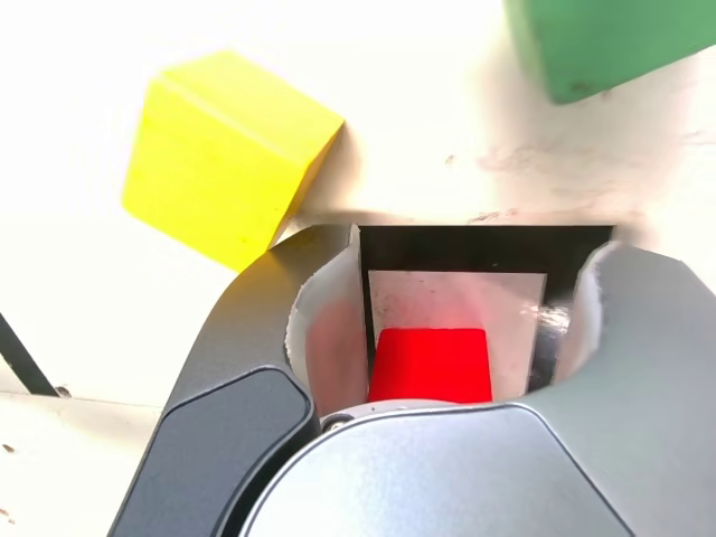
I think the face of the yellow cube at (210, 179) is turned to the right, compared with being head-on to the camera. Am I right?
No.

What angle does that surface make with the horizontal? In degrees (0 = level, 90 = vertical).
1 degree.

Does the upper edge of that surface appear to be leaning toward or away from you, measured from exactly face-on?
Toward me.

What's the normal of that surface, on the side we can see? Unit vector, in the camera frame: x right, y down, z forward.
[-0.19, 0.52, -0.83]

